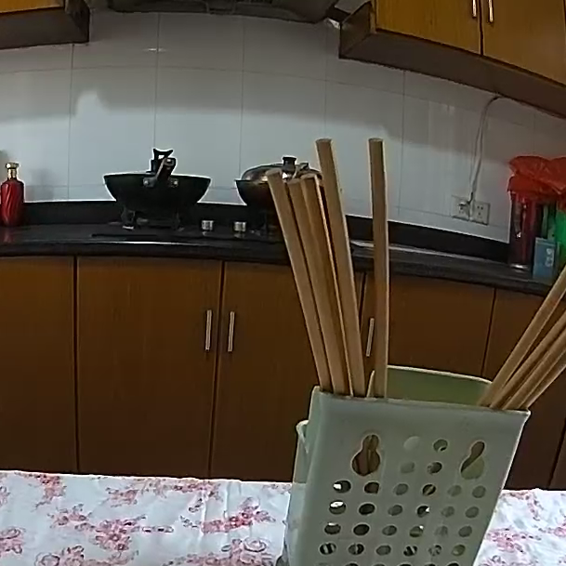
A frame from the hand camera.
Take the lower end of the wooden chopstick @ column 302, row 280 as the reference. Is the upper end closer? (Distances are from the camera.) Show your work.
Ends: upper column 273, row 169; lower column 326, row 392
Axis, lower to upper (right, down, forward): [-0.21, -0.85, -0.49]
Result: Yes.
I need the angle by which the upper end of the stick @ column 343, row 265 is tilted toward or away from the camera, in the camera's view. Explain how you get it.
Ends: upper column 322, row 138; lower column 356, row 393
Axis, lower to upper (right, down, forward): [-0.16, -0.88, -0.45]
Result: 27 degrees toward.
